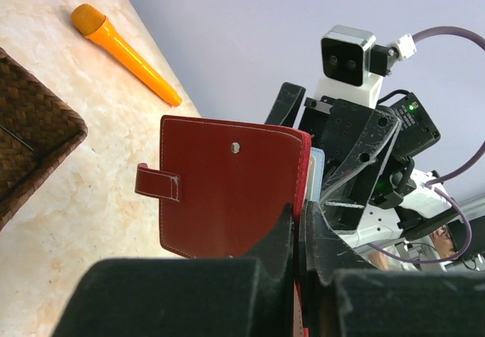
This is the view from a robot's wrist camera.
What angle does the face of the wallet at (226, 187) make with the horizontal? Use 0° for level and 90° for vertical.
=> 75 degrees
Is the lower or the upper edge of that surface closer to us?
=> upper
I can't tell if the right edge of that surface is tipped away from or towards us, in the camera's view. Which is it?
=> towards
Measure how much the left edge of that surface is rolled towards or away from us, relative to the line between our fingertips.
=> away by 27 degrees
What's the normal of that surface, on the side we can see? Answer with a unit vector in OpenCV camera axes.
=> x=-0.61, y=0.11, z=-0.78
